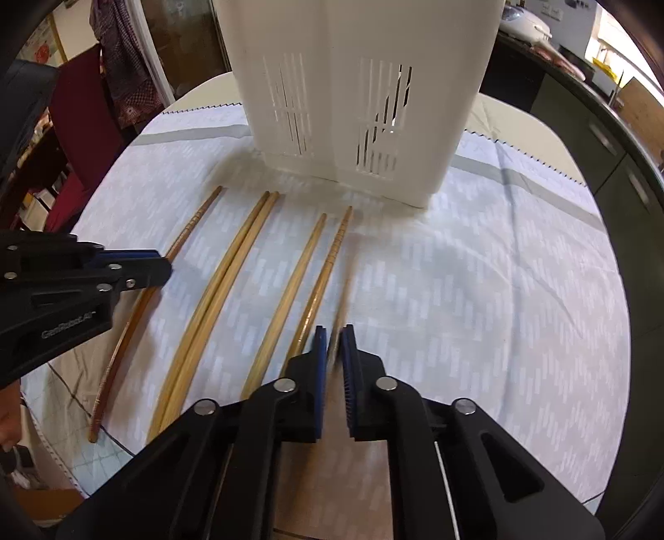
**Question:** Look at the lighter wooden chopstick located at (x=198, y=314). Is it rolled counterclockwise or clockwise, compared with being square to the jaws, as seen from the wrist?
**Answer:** CW

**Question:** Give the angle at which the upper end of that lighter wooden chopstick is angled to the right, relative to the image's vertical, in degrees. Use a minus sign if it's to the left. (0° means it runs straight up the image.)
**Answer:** 25

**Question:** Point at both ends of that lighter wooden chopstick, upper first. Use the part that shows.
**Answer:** (x=268, y=192) and (x=149, y=443)

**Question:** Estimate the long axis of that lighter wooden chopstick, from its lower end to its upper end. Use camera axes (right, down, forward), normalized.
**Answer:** [0.34, -0.85, 0.41]

